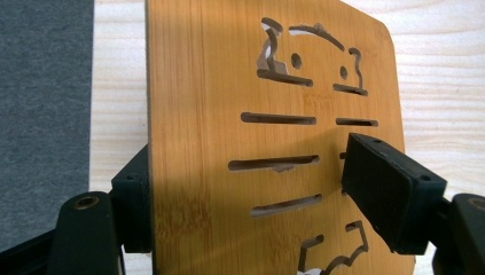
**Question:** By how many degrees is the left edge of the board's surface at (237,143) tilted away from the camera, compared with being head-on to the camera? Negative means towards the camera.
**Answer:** -30

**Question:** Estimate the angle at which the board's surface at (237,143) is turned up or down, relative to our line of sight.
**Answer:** up by 4 degrees

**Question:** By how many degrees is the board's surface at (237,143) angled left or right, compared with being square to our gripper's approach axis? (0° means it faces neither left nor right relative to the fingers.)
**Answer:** right by 33 degrees

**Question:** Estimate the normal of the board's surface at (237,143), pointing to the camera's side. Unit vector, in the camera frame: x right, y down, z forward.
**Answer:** [0.51, -0.08, -0.86]

